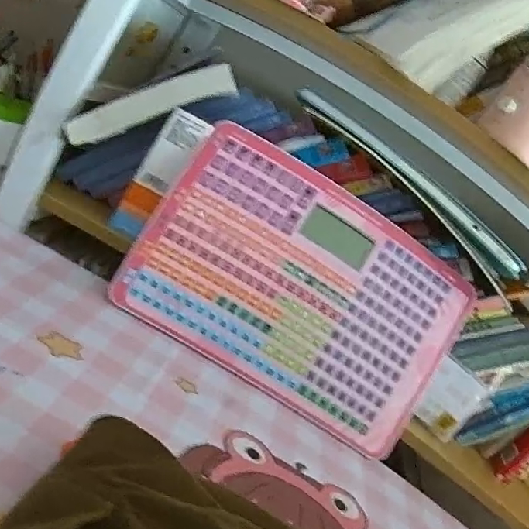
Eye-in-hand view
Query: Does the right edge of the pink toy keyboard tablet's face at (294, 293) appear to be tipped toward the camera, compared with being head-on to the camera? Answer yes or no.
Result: no
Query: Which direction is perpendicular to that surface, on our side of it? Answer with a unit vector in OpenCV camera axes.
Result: (0.18, -0.15, -0.97)
